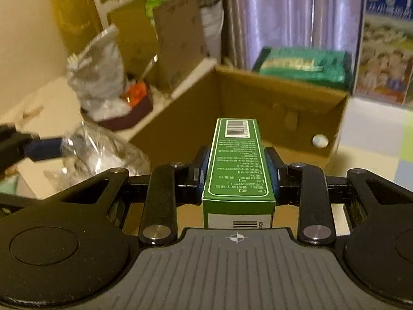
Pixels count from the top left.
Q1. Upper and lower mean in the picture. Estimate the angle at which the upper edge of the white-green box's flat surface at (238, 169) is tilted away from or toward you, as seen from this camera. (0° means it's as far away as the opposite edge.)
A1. 60° away

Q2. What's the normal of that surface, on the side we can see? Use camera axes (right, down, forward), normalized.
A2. (-0.03, -0.89, -0.46)

